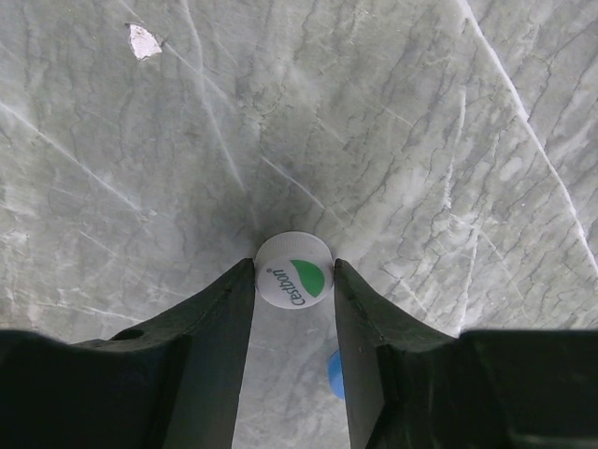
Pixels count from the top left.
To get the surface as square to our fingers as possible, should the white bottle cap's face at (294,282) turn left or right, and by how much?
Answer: turn it left by 1 degree
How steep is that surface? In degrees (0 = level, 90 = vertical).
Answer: 4 degrees
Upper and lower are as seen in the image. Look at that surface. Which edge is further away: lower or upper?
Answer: lower
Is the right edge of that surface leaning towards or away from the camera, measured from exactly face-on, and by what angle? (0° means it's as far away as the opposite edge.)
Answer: towards by 1 degree
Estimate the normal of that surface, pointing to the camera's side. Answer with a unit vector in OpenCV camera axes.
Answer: [-0.01, 0.53, -0.85]
